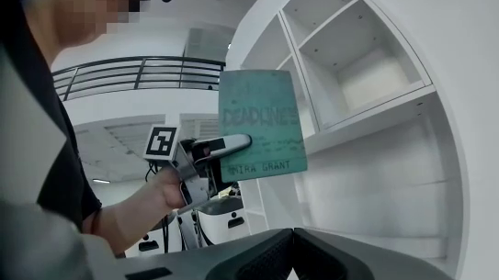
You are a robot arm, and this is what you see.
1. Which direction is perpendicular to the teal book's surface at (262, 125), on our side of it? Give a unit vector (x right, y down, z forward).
(-0.07, -0.30, -0.95)
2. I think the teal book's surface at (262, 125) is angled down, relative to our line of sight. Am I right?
no
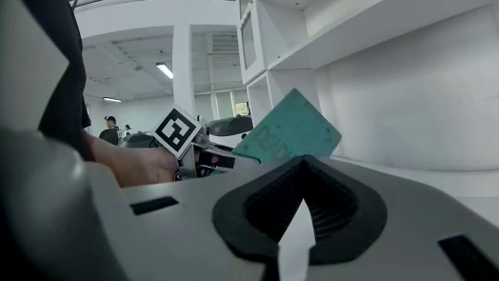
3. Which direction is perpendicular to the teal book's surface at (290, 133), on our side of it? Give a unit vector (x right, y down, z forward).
(0.06, 0.08, -1.00)
